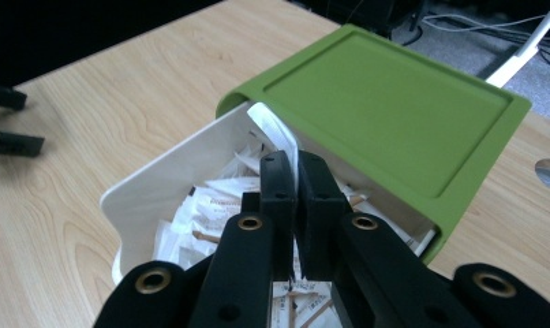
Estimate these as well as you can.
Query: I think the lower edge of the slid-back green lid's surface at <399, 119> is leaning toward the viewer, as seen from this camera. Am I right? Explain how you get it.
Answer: Normal (right, down, forward): [0.04, -0.64, -0.77]
Result: Yes.
